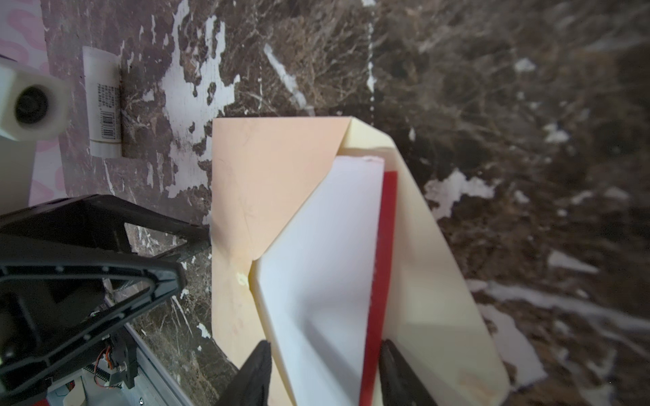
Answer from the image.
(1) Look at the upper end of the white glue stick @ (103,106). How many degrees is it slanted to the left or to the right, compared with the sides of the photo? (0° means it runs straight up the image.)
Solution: 3° to the left
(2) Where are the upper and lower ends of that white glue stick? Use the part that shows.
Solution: (100,49) and (106,158)
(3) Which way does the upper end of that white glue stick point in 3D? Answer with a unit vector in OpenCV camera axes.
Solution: [0.20, -0.94, -0.26]
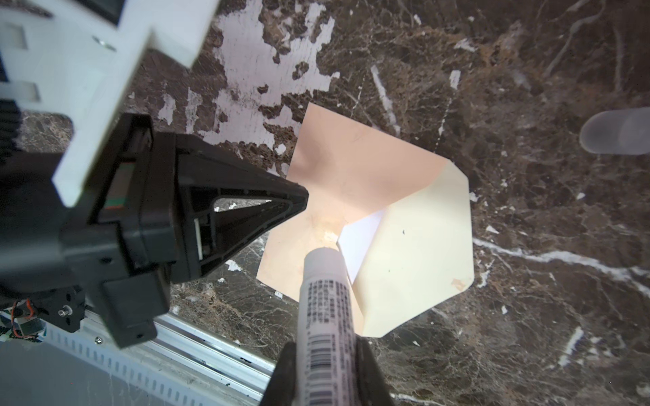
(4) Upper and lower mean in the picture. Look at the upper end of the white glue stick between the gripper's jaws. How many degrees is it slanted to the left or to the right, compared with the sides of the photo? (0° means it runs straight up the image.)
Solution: 0°
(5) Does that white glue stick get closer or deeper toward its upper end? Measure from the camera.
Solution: deeper
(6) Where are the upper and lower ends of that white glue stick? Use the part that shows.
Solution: (325,247) and (325,405)
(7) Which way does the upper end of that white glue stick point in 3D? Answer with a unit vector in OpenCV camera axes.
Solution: [0.00, -0.57, 0.82]
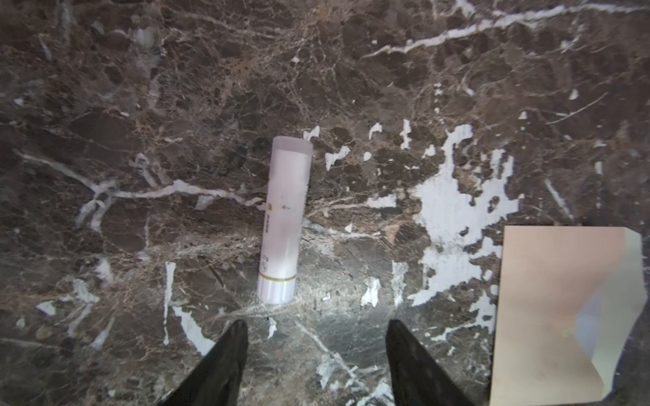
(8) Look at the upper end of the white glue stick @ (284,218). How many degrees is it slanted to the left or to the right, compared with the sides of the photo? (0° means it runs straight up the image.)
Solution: 6° to the right
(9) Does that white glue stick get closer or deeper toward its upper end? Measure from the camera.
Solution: closer
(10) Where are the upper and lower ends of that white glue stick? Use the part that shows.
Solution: (292,137) and (275,304)
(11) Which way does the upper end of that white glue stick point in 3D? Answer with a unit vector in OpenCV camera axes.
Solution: [0.13, -0.99, -0.11]
